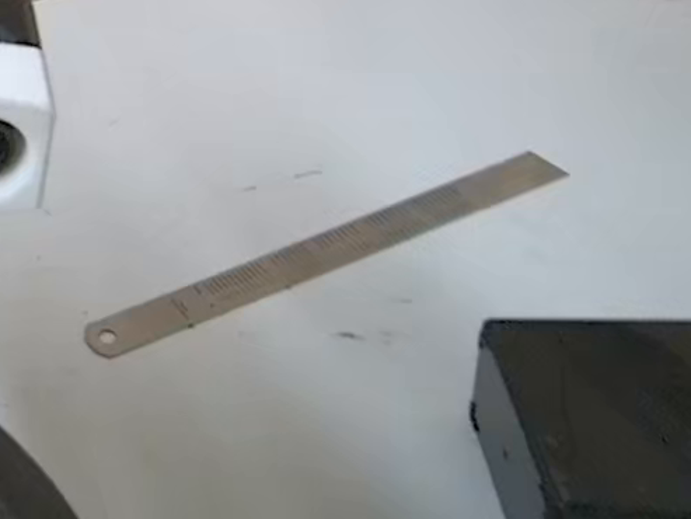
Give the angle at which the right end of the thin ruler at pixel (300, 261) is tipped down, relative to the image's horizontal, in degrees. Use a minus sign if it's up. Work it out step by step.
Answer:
Ends: right (555, 159); left (87, 346)
Result: -22
